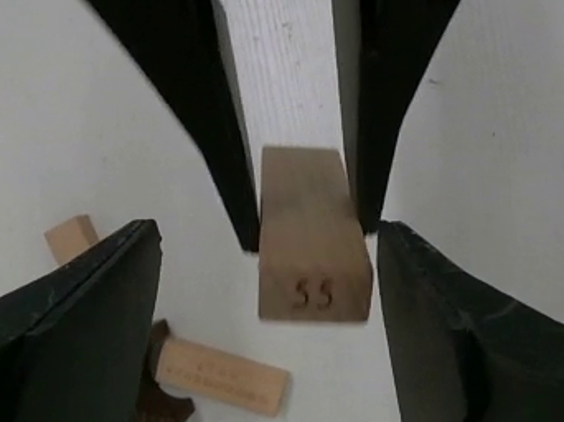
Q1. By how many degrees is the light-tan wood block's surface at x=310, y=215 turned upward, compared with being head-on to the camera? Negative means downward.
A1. 63

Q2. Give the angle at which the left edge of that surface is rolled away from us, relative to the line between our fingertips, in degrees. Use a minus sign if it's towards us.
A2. -3

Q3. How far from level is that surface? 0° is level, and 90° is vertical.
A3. 69°

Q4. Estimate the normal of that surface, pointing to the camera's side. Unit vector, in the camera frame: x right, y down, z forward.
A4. (0.05, -0.89, -0.46)

